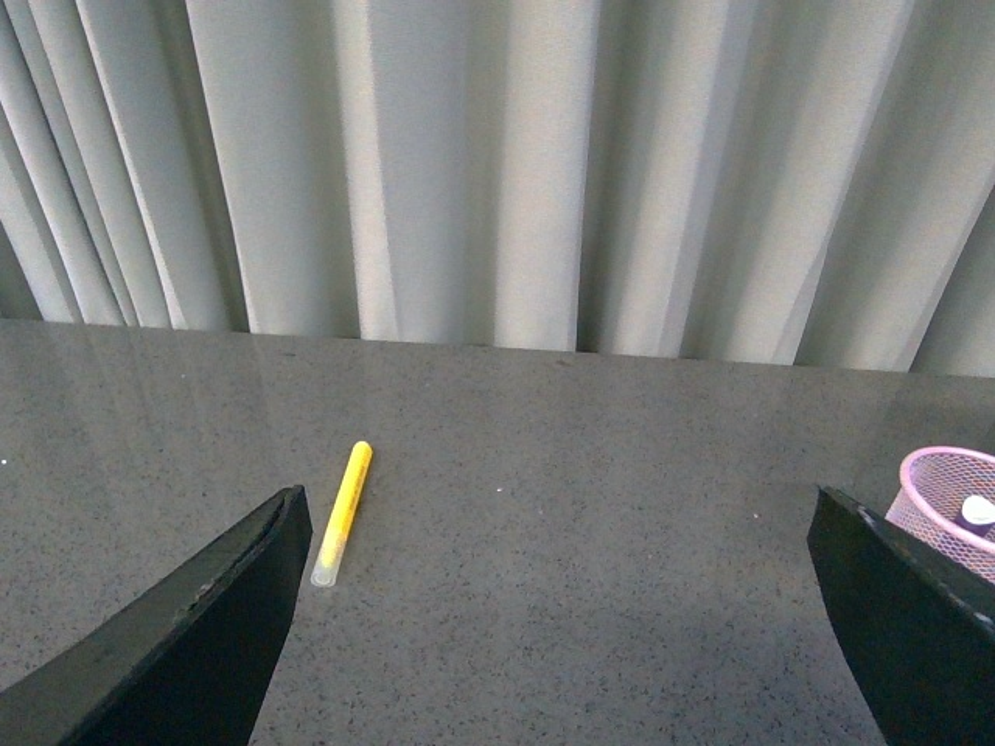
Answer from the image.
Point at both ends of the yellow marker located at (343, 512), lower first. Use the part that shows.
(320, 586) and (365, 442)

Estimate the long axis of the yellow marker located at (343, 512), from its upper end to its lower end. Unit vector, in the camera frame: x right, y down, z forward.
(-0.03, 0.55, -0.83)

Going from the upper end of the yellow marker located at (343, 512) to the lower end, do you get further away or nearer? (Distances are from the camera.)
nearer

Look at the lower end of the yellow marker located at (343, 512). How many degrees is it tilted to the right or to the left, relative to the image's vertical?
17° to the left

